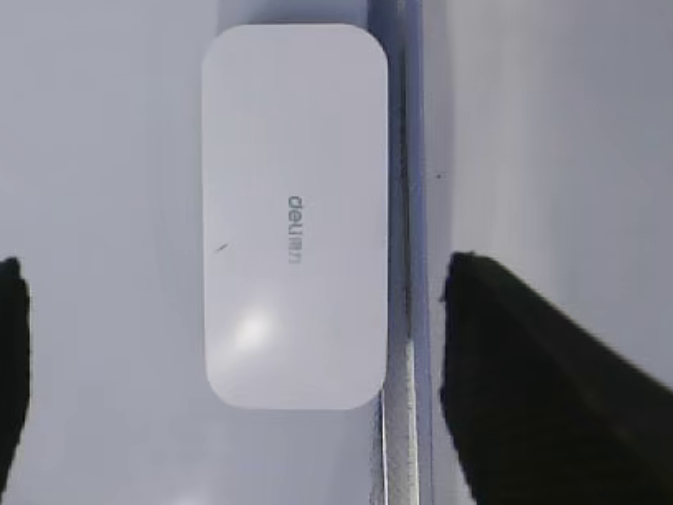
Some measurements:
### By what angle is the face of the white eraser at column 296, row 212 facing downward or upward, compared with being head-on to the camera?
Downward by 13 degrees.

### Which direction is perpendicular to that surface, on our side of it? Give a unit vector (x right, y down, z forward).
[0.02, 0.28, -0.96]

